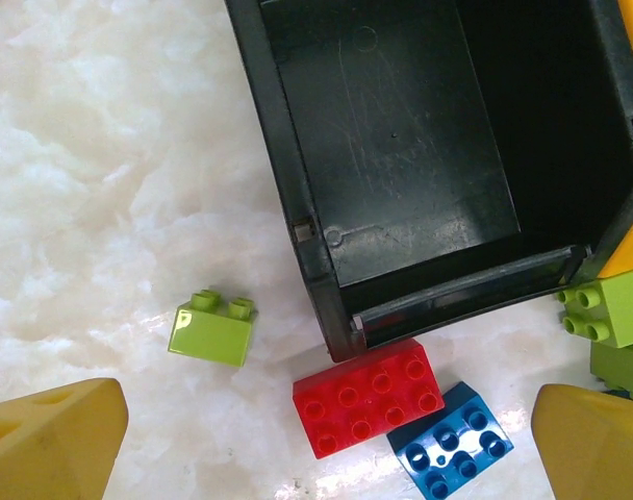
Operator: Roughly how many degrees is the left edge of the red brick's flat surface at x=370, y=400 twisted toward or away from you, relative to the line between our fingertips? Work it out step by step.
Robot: Normal (right, down, forward): (0.05, -0.06, -1.00)
Line between the fingertips: (1.00, 0.01, -0.03)
Result: toward by 5 degrees
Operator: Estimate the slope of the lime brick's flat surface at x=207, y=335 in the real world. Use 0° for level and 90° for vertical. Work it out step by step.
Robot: Normal (right, down, forward): (0.07, 0.01, -1.00)
Up: (0.03, 0.01, -1.00)
Result: 2 degrees
